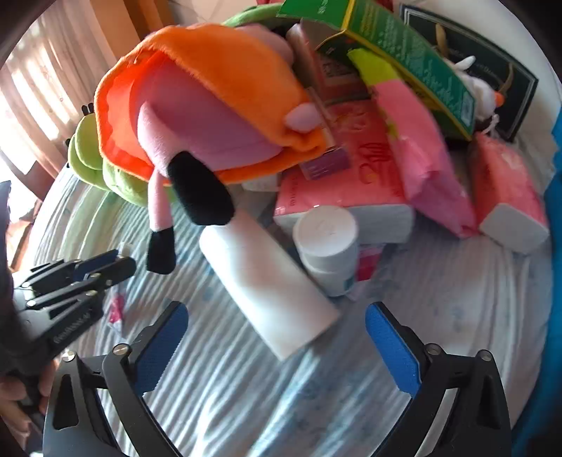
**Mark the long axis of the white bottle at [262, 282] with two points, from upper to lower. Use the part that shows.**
[217, 218] and [310, 343]

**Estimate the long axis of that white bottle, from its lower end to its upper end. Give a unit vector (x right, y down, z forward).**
x=-0.60, y=-0.69, z=0.40

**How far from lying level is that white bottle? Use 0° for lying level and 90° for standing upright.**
3 degrees

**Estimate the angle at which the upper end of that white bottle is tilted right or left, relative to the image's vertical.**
left by 37 degrees

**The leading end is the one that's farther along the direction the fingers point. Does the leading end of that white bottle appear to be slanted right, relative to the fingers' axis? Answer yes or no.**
no

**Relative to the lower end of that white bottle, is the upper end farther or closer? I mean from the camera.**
farther

